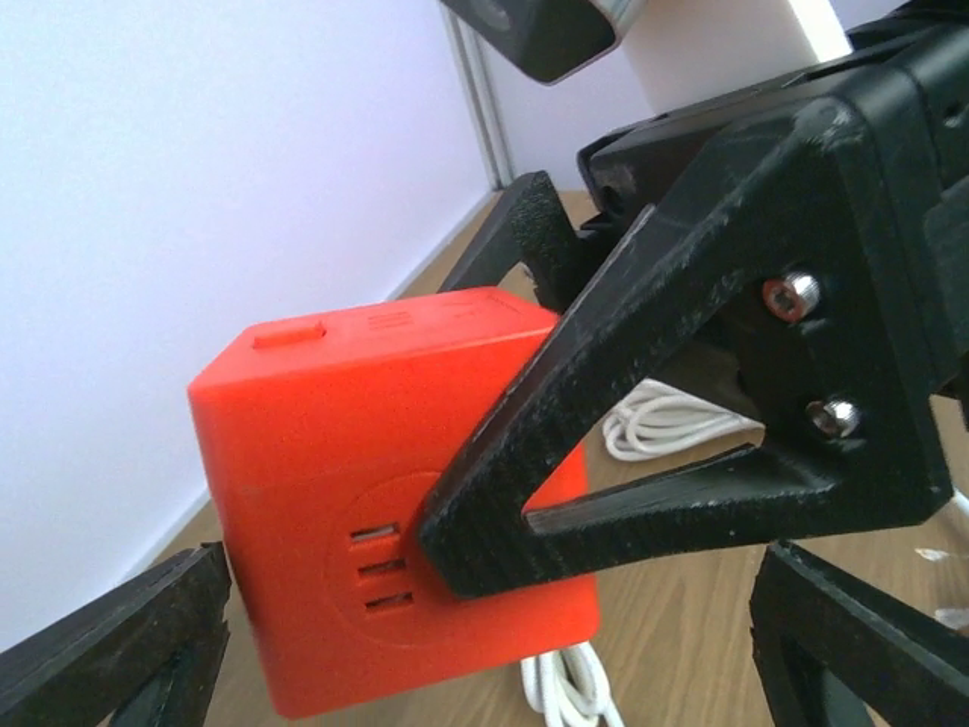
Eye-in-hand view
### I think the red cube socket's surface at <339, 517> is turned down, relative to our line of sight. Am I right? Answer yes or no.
Yes

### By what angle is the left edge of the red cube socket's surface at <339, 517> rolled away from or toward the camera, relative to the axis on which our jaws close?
12° toward

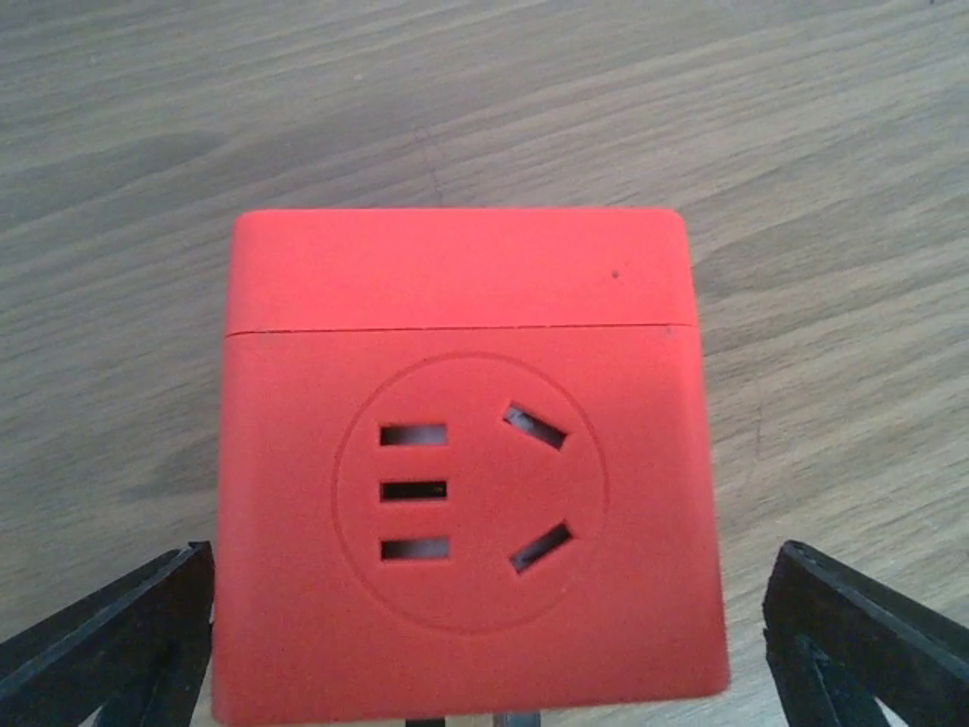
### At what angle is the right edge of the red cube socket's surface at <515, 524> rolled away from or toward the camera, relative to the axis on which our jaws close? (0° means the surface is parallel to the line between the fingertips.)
4° away

